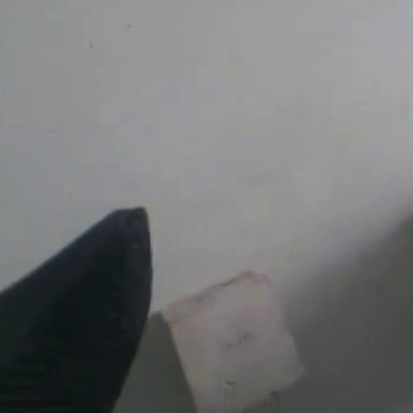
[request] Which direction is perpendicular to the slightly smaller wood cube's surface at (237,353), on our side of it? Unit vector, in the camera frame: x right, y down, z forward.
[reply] [0.14, -0.09, -0.99]
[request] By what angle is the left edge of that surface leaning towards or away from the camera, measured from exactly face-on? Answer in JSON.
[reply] {"direction": "towards", "degrees": 12}
